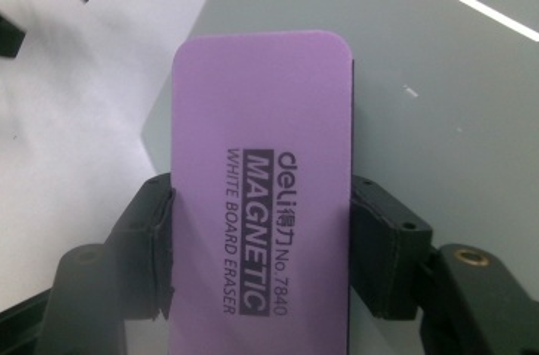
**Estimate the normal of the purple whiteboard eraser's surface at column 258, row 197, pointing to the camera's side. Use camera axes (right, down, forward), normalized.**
[-0.02, 0.02, -1.00]

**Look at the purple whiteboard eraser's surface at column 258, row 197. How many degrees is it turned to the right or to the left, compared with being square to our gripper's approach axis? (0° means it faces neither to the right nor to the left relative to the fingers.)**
left by 9 deg

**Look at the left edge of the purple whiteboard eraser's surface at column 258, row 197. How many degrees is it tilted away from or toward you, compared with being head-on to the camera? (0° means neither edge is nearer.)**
away by 3 deg

